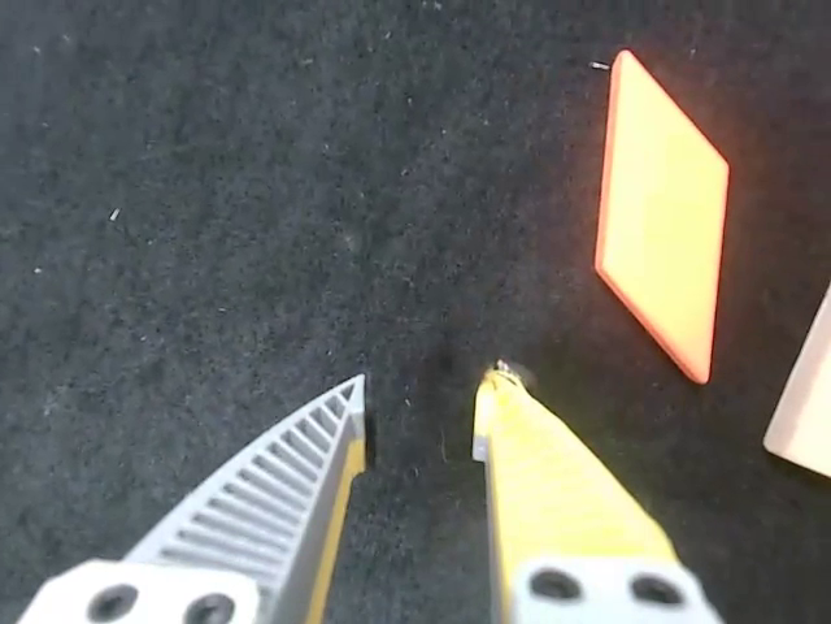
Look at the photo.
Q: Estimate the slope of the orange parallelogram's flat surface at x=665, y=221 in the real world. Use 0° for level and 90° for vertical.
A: 6 degrees
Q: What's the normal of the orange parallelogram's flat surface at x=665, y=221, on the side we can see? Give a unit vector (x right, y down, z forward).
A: x=0.04, y=0.02, z=-1.00
